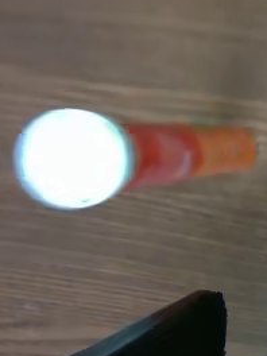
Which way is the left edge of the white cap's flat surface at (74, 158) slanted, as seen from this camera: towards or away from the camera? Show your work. Normal (right, down, forward): [-0.44, 0.10, -0.89]
Result: away from the camera
